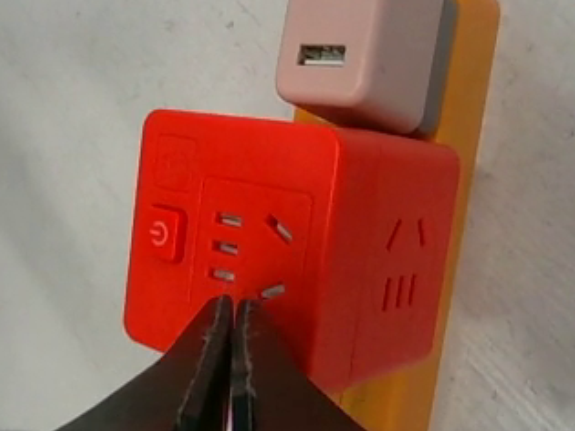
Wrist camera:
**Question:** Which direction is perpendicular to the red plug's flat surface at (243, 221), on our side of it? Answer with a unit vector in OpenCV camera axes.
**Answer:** x=-0.53, y=-0.01, z=-0.85

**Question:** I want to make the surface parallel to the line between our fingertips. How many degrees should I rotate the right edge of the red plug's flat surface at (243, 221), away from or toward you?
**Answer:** Turn it 34 deg away from me

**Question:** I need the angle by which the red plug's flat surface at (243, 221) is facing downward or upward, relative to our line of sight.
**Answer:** 0 deg

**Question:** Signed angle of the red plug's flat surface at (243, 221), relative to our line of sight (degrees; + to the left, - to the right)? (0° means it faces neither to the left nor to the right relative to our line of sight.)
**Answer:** 36

